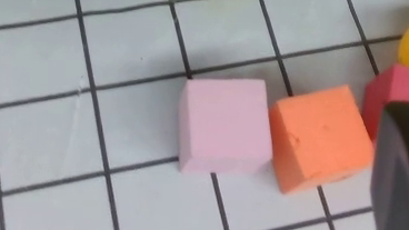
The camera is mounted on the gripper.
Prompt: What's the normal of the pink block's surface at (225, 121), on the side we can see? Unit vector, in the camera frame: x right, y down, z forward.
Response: (0.19, -0.27, -0.94)

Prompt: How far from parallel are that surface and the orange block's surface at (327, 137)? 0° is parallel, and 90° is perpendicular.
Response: 4 degrees

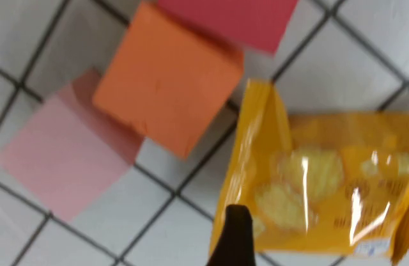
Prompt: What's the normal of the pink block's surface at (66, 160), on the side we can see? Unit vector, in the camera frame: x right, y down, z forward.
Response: (-0.06, 0.34, -0.94)

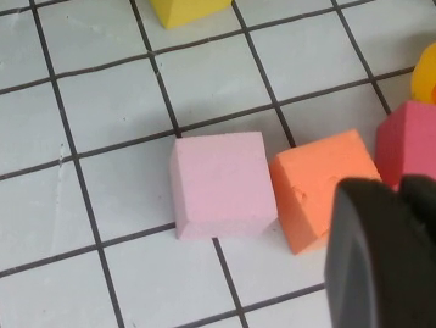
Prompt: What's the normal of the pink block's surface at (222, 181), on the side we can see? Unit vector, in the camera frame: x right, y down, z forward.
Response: (0.17, -0.29, -0.94)

